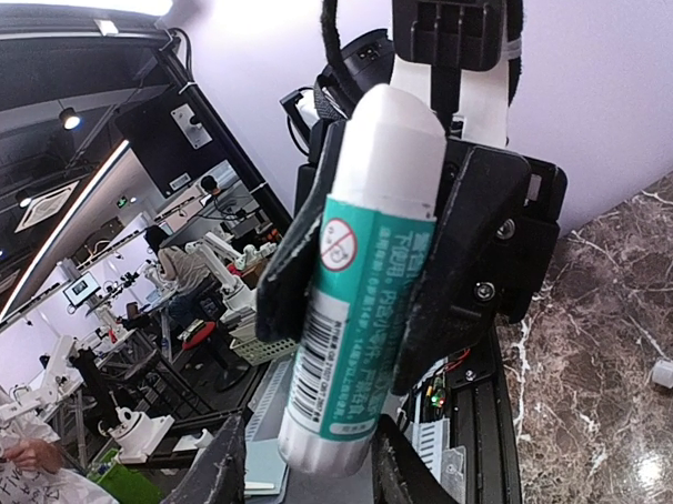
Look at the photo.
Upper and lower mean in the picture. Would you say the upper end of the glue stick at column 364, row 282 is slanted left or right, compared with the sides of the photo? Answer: Right
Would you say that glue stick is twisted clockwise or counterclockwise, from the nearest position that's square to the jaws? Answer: Clockwise
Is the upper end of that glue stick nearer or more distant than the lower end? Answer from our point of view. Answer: Nearer
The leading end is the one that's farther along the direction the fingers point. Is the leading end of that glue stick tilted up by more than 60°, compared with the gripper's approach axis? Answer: Yes
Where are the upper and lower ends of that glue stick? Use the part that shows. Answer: column 400, row 88 and column 316, row 475
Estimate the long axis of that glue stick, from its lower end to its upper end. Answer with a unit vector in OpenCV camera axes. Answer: x=0.19, y=-0.97, z=-0.17
